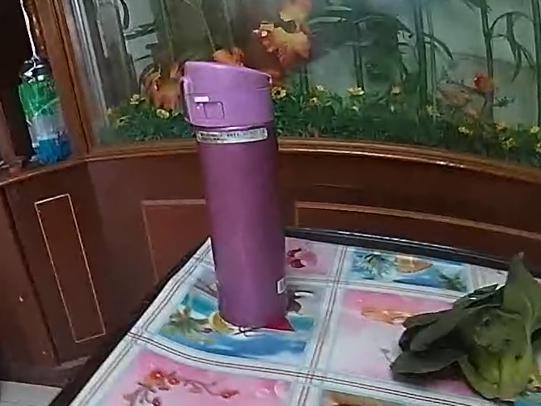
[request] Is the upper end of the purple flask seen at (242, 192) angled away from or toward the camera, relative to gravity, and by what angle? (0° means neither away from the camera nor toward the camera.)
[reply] 1° toward the camera
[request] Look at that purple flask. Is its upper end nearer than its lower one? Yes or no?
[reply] yes
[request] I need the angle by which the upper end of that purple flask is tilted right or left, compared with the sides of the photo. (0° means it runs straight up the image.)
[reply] 6° left
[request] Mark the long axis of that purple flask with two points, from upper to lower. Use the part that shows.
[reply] (223, 58) and (254, 330)
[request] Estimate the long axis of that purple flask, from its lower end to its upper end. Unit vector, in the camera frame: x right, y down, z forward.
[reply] x=-0.05, y=-0.94, z=-0.33
